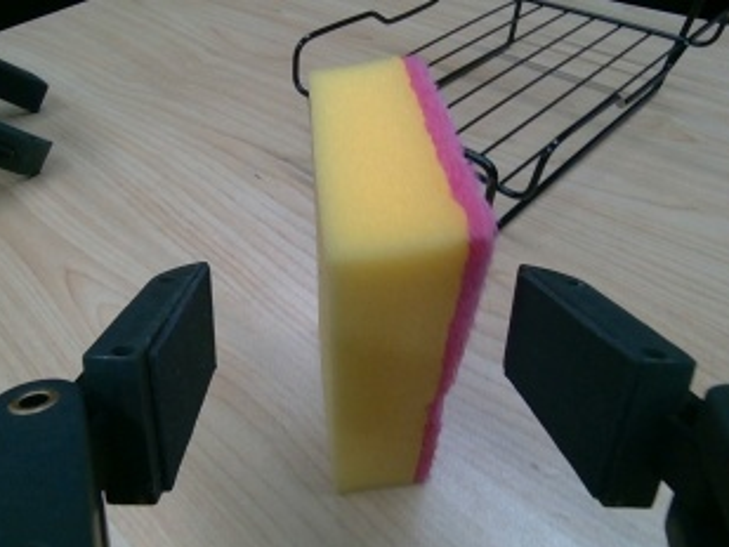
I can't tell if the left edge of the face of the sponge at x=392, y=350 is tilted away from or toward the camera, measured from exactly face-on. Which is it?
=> toward the camera
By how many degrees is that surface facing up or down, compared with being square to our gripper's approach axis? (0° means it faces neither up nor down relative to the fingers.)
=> down by 30°
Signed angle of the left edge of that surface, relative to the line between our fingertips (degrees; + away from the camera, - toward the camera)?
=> -4
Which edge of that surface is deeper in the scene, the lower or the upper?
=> the lower edge
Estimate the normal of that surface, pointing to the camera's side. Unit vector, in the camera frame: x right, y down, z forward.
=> (0.13, 0.73, -0.68)
